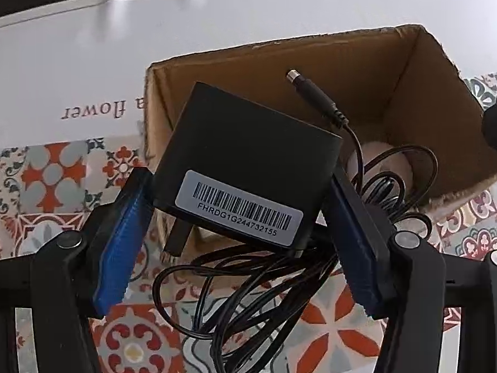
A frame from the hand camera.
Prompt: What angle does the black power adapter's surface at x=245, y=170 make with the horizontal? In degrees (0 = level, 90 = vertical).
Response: 21 degrees.

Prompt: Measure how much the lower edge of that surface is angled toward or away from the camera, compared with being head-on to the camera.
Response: 3 degrees toward the camera.

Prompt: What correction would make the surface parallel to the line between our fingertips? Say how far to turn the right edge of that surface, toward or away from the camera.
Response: Turn it 2 degrees toward the camera.

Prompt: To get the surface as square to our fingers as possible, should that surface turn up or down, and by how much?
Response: Turn it 33 degrees down.

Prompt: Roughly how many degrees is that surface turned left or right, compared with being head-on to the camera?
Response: 5 degrees right.

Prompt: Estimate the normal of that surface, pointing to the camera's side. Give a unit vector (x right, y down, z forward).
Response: [0.09, -0.01, -1.00]

